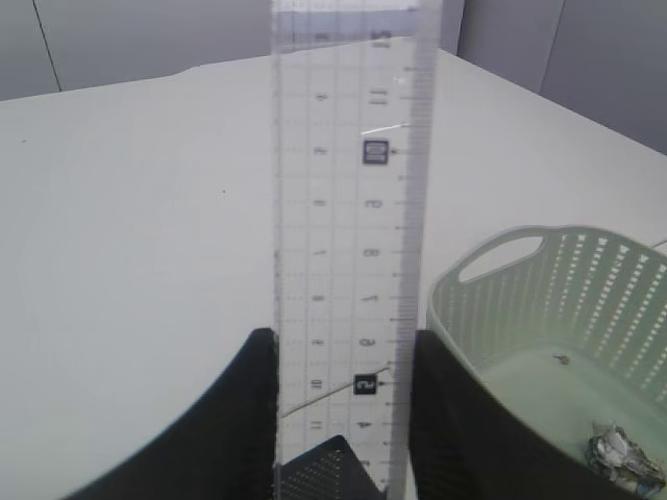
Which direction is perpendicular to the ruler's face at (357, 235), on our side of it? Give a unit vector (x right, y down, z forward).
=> (-0.02, 0.27, -0.96)
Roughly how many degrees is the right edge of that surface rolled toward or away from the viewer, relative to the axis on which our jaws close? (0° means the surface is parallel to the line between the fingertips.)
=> 1° toward
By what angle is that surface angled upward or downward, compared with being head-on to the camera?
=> 14° down
